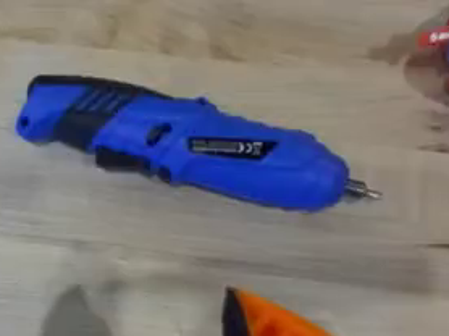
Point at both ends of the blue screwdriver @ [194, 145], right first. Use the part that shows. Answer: [379, 199] and [23, 95]
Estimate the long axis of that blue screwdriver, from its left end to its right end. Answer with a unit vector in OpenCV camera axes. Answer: x=0.95, y=0.30, z=0.04
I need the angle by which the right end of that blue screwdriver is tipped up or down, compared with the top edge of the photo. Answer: Down by 16°.
